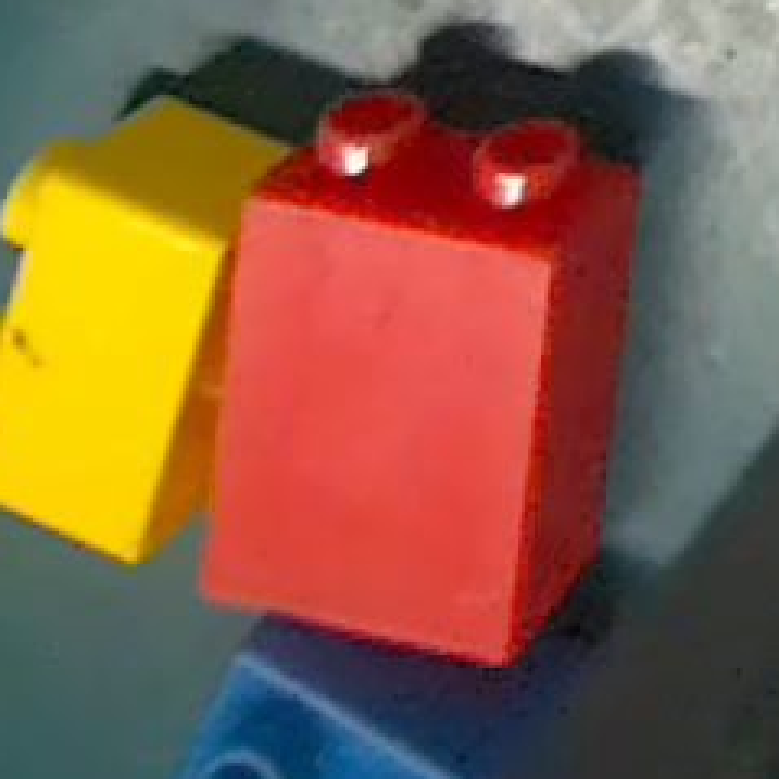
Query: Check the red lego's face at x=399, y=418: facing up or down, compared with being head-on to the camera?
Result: Down.
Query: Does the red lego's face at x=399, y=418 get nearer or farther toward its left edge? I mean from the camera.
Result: Farther.
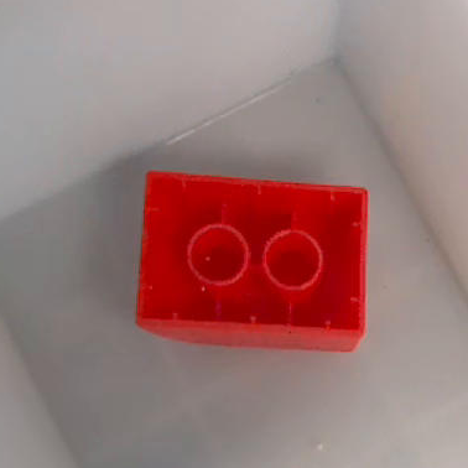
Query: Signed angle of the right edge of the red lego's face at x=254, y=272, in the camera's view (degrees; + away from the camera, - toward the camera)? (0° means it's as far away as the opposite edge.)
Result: -3
